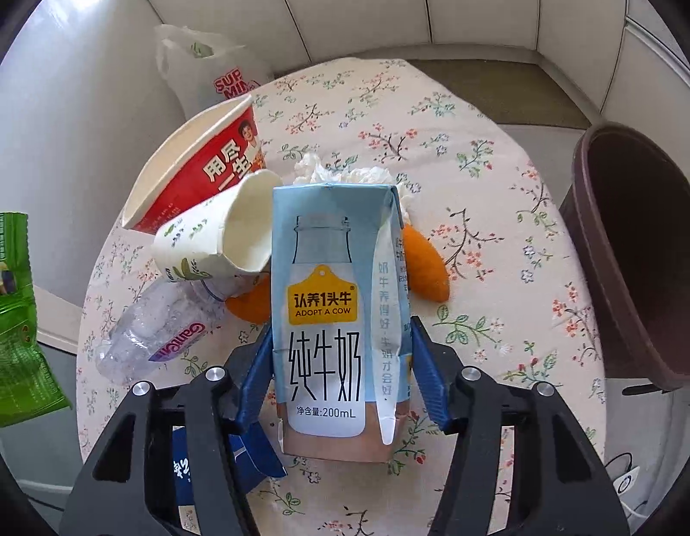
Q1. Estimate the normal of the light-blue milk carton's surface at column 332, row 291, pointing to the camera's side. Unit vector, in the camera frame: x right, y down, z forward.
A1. x=0.04, y=-0.01, z=-1.00

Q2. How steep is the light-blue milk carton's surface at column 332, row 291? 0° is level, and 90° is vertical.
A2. 27 deg

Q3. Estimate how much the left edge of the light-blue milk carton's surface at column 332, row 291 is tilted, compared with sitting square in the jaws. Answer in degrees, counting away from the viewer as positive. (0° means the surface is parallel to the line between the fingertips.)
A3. -2

